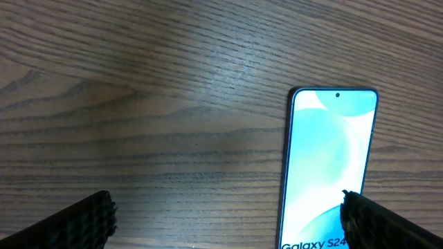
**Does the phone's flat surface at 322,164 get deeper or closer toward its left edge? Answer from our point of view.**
Closer

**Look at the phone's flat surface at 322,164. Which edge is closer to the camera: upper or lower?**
Upper

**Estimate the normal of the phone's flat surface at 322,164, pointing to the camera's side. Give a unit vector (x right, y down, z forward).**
x=0.13, y=0.24, z=-0.96

